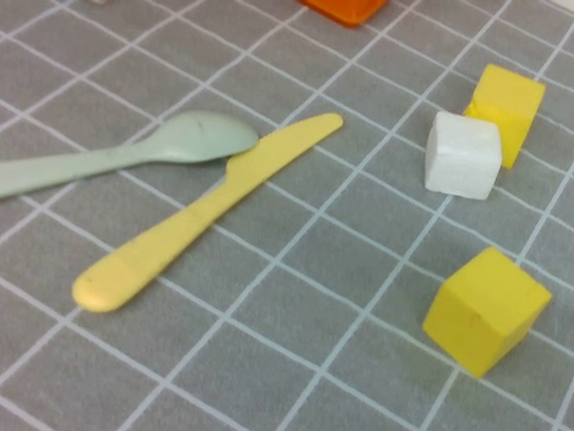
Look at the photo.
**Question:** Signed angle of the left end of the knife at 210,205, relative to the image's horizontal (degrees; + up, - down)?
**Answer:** -39

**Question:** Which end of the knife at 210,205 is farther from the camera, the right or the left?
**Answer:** The right end.

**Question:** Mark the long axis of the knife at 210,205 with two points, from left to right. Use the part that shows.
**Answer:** 81,308 and 333,106

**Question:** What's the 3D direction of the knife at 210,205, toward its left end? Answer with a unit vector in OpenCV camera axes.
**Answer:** [-0.57, 0.52, -0.64]

